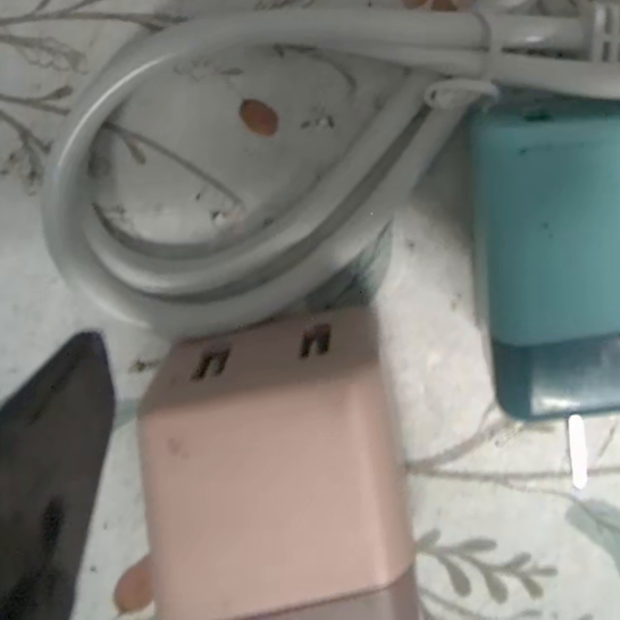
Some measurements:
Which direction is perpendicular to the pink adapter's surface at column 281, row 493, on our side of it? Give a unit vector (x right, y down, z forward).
x=-0.08, y=0.36, z=-0.93
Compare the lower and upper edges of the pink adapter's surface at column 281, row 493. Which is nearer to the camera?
the upper edge
